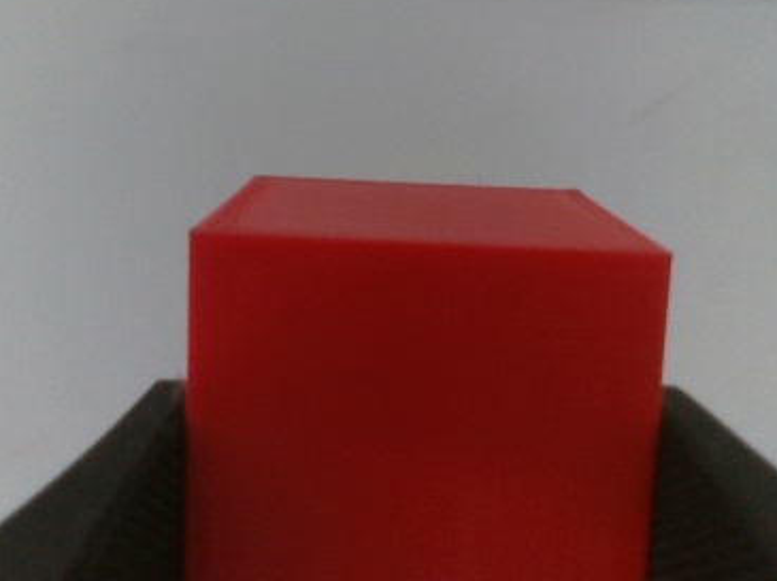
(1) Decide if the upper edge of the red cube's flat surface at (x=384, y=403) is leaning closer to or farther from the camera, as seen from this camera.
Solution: Closer to the camera.
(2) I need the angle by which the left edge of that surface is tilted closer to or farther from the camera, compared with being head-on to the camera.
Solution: 1 degree closer to the camera.
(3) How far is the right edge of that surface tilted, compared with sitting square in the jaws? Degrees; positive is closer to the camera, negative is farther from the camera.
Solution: 1
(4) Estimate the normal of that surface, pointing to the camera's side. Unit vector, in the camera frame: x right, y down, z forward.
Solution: x=0.02, y=0.21, z=-0.98
